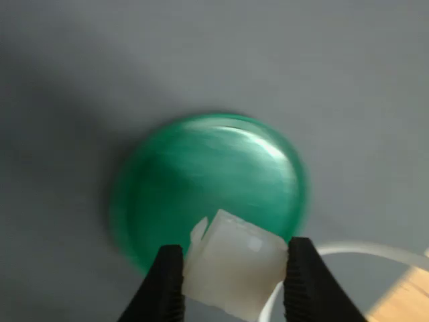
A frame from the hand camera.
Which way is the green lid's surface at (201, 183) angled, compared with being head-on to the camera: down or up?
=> down
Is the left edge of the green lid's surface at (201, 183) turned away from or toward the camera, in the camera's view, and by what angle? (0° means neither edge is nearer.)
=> toward by 7°
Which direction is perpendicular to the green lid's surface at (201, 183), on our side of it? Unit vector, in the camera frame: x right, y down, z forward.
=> x=0.15, y=0.29, z=-0.94
